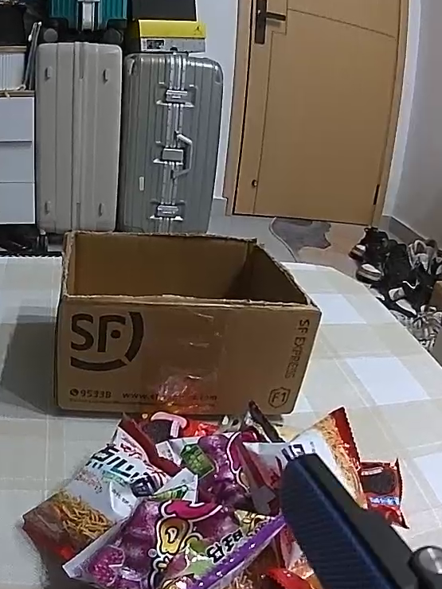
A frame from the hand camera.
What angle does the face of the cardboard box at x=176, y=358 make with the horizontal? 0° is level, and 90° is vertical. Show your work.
Normal (right, down, forward): (0.21, 0.43, -0.88)
Up: (0.17, -0.89, -0.43)
Result: 88 degrees

